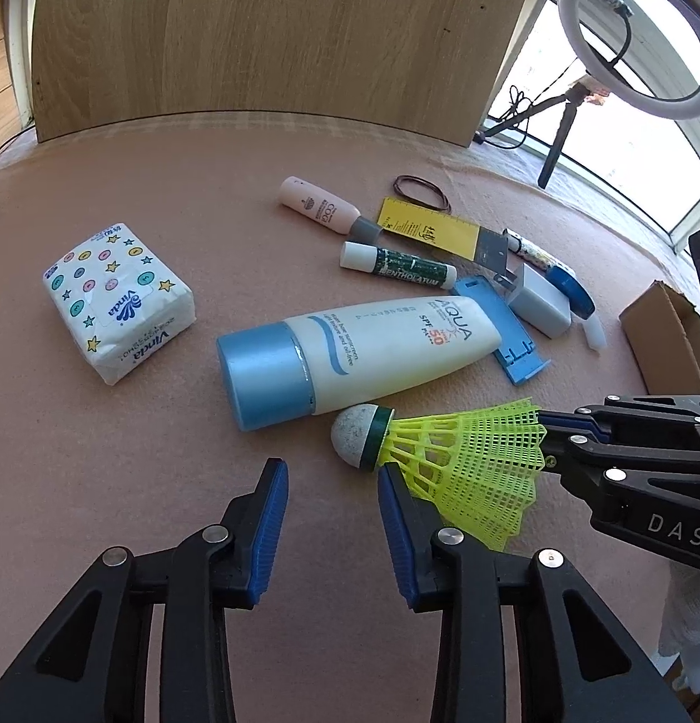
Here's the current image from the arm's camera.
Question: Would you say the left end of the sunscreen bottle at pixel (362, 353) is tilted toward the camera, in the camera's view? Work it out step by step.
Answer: Ends: left (225, 388); right (498, 321)
Axis, right to left (right, down, forward): [-0.88, 0.22, -0.43]
Result: Yes

